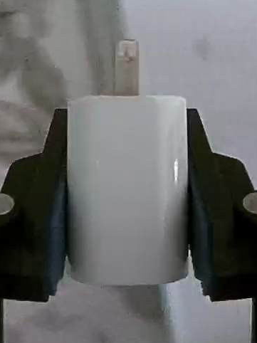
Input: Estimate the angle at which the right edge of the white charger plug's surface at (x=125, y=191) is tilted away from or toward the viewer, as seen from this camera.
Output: 0°.
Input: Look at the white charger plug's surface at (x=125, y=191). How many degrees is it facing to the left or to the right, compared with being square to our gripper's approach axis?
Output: Left by 1°.
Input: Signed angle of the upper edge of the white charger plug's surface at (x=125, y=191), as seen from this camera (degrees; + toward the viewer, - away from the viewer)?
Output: 8
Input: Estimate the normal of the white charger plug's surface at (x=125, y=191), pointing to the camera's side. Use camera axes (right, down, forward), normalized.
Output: (0.01, 0.10, -1.00)
